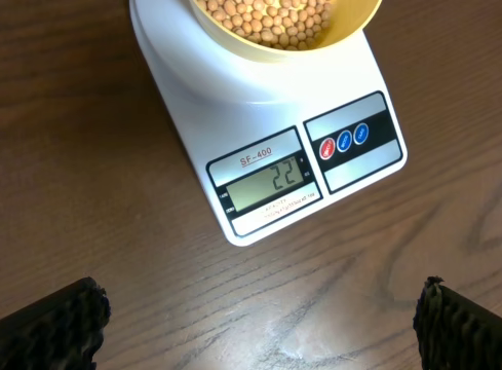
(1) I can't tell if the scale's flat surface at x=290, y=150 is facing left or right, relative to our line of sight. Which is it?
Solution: Right.
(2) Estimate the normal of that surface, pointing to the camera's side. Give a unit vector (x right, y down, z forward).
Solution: (0.22, 0.05, -0.97)
